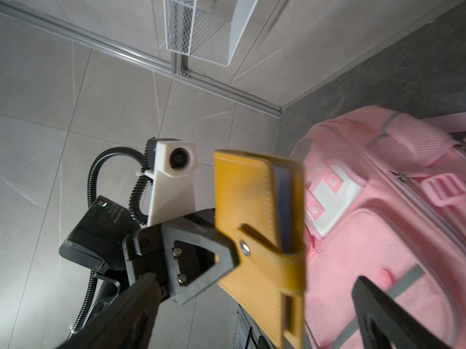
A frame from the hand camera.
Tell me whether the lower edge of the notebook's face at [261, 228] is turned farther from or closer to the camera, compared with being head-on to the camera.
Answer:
farther from the camera
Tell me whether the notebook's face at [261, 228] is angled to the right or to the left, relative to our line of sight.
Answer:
to the left
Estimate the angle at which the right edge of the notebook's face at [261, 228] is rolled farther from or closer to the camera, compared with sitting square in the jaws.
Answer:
50 deg closer to the camera
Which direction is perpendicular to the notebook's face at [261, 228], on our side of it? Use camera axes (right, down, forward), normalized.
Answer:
x=-0.83, y=0.19, z=-0.53
